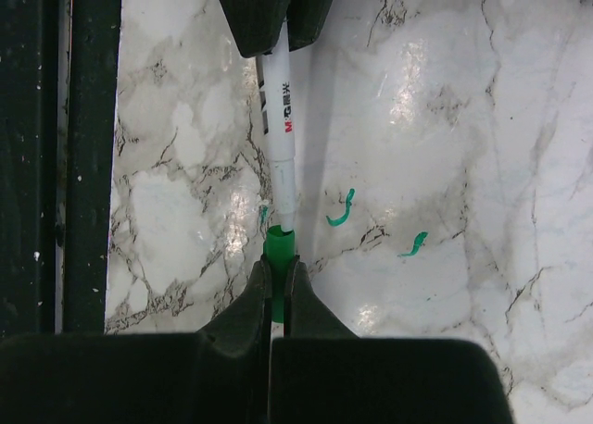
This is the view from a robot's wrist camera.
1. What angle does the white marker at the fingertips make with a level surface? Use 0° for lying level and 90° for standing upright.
21°
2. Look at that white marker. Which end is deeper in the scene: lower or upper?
lower
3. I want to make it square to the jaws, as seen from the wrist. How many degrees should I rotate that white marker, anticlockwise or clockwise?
turn it clockwise by 2°
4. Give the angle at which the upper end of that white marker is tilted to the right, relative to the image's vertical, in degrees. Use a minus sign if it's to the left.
-4
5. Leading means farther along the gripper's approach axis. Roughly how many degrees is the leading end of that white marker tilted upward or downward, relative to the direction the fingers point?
up by 72°
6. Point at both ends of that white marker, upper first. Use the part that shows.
[273, 22] and [286, 232]
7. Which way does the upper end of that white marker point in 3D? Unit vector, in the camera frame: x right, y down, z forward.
x=-0.04, y=-0.87, z=-0.49
